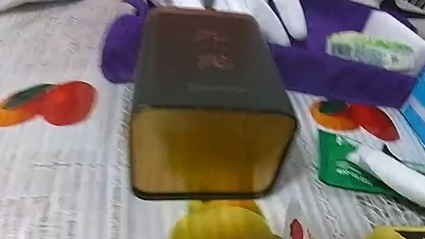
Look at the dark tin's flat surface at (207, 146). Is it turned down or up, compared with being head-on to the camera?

down

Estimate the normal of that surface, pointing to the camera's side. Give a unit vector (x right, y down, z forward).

x=0.09, y=0.63, z=-0.77

